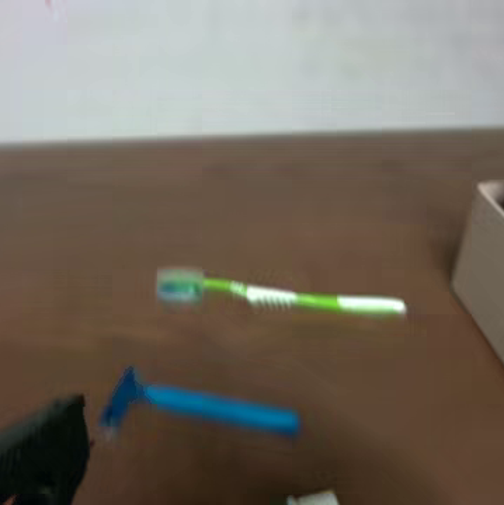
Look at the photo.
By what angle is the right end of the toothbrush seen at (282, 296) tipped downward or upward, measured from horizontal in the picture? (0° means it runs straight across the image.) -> Downward by 7°.
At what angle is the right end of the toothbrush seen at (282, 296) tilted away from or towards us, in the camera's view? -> Towards us by 9°.
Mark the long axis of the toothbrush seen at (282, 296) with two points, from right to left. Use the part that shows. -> (406, 312) and (157, 280)
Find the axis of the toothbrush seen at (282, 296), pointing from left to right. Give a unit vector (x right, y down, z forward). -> x=0.97, y=0.11, z=-0.23
